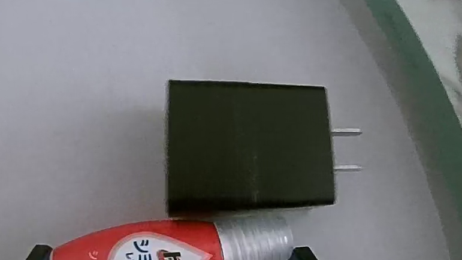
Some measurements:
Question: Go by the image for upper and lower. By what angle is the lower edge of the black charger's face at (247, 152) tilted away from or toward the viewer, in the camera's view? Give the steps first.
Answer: Normal (right, down, forward): x=0.10, y=-0.22, z=-0.97
Result: Toward the viewer by 9 degrees.

